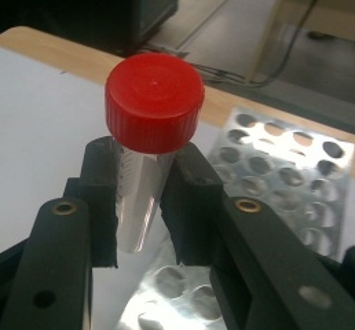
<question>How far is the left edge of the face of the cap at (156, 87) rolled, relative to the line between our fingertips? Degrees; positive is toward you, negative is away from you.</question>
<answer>0</answer>
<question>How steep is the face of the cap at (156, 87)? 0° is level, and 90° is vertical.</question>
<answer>11 degrees.</answer>
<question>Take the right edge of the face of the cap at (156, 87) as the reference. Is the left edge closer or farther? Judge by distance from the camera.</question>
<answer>Closer.</answer>
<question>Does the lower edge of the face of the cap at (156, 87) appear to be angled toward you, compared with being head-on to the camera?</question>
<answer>Yes.</answer>
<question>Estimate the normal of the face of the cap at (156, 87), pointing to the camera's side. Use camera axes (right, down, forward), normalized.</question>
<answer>(0.18, -0.48, -0.86)</answer>
